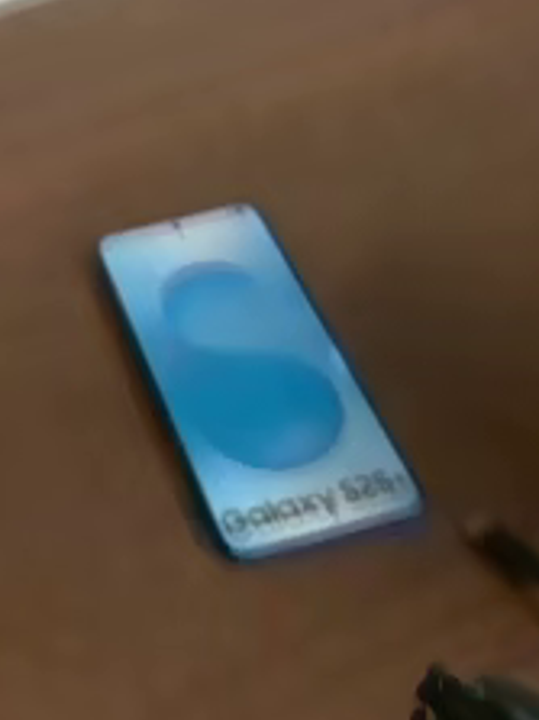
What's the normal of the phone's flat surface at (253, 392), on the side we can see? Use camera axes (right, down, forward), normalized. (0.13, -0.60, -0.79)
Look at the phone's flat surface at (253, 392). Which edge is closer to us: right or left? Left
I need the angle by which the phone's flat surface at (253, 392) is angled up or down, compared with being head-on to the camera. Up by 35°
